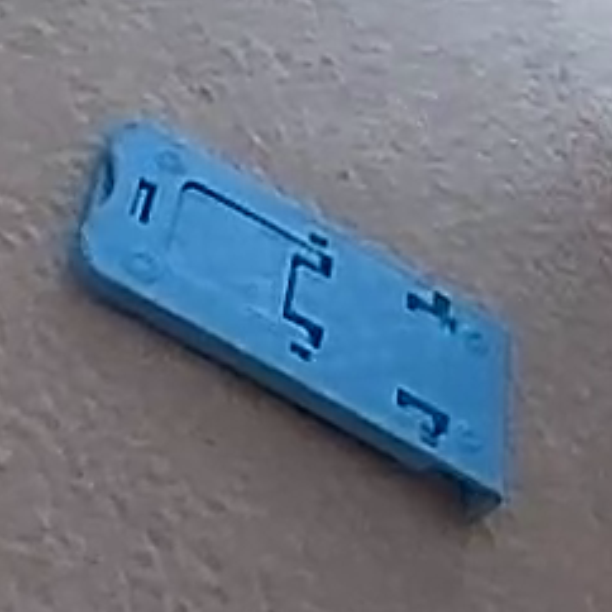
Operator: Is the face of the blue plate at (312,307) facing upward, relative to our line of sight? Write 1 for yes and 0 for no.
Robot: 1
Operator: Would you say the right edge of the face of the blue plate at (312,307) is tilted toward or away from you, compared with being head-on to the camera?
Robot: away from me
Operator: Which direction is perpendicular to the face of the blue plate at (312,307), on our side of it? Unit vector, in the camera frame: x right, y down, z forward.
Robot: (0.53, -0.56, -0.64)
